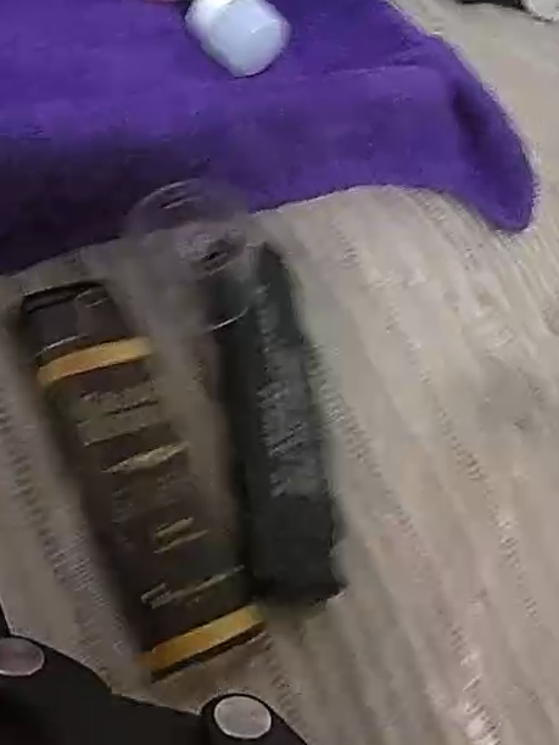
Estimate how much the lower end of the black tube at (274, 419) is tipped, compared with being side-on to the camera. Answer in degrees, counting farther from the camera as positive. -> -26
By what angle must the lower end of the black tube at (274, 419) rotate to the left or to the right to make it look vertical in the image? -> turn it to the left by 8 deg
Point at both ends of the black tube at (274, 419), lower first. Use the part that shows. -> (292, 608) and (238, 231)
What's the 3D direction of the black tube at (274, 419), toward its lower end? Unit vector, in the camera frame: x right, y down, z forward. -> x=0.17, y=0.87, z=-0.47
